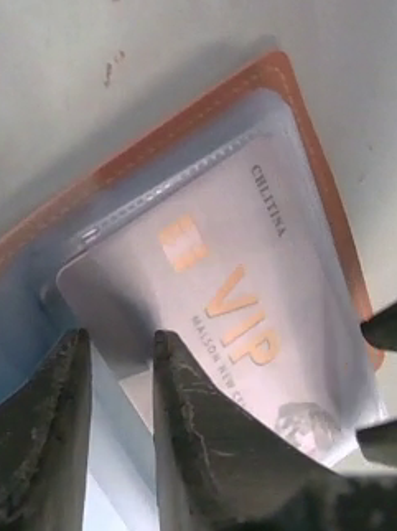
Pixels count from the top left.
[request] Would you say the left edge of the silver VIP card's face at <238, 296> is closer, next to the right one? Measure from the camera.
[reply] Yes
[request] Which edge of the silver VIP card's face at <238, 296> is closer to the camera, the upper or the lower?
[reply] The upper edge
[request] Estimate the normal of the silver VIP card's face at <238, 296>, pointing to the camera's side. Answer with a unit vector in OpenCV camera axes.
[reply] x=0.50, y=0.28, z=-0.82
